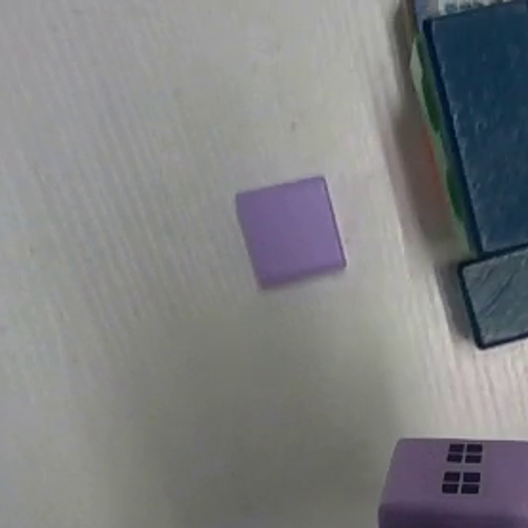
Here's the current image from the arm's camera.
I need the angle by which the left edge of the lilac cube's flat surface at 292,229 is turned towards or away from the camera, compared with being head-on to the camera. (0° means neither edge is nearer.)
7° away
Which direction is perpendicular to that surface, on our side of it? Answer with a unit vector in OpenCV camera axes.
(-0.16, 0.00, -0.99)
